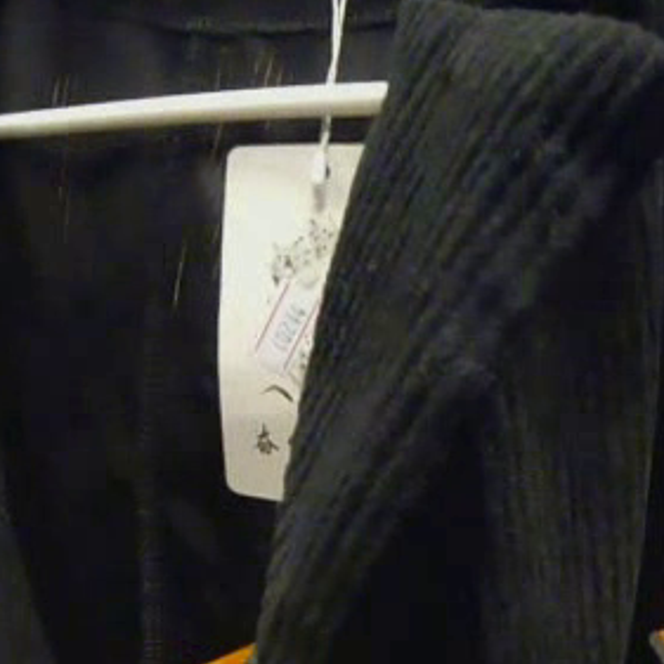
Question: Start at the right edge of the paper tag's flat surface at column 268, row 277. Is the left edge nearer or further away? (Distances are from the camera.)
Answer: further away

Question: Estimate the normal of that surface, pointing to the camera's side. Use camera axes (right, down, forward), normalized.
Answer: (-0.45, 0.15, -0.88)

